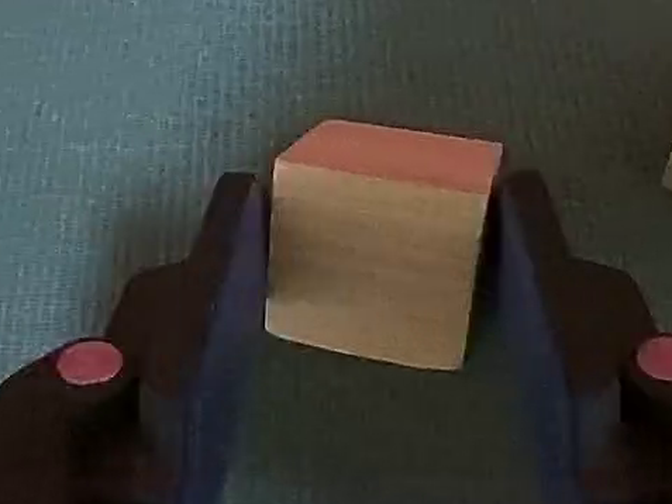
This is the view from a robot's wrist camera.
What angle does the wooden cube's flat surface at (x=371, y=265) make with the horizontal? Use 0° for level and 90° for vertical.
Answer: 49°.
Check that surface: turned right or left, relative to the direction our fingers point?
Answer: Left.
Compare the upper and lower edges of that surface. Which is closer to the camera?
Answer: Upper.
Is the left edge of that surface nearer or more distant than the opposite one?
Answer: More distant.
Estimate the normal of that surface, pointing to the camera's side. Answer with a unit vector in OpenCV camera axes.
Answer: x=-0.29, y=0.45, z=-0.85
